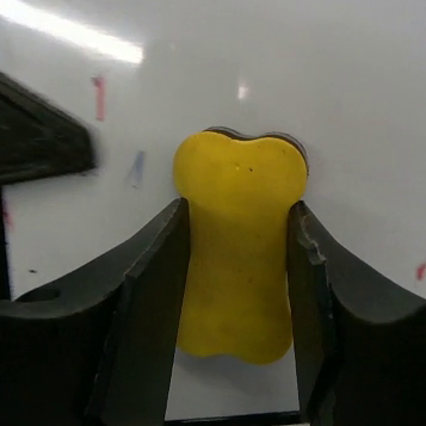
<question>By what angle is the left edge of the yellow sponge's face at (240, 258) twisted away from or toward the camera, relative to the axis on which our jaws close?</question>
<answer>5 deg away</answer>
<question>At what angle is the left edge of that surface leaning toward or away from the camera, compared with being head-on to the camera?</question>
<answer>8 deg away</answer>
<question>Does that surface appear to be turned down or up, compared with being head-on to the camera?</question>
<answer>Down</answer>
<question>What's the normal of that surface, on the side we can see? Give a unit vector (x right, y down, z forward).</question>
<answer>(-0.18, 0.35, -0.92)</answer>
